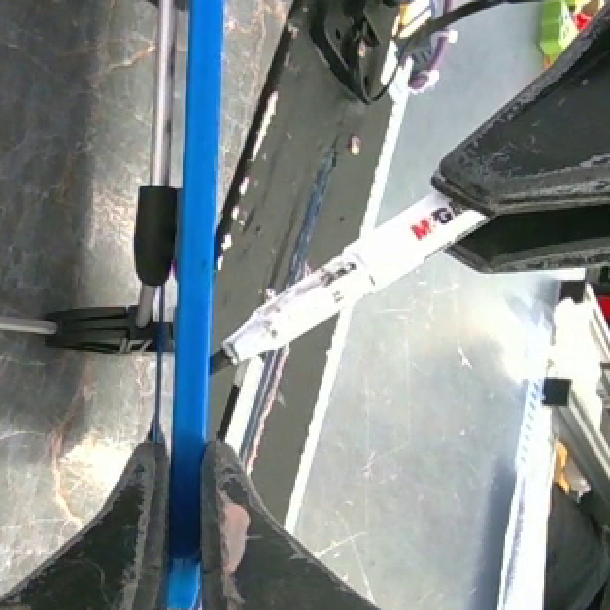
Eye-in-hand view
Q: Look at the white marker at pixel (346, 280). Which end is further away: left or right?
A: right
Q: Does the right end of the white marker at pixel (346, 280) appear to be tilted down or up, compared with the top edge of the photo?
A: up
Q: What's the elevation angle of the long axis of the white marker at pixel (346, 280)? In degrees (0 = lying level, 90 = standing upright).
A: 37 deg
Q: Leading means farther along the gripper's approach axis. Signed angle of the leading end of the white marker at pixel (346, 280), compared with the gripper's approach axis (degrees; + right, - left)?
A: 62
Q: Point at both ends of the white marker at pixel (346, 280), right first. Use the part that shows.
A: (474, 199) and (226, 356)
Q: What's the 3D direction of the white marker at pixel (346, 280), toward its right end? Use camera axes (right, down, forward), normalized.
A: x=0.82, y=-0.52, z=0.22
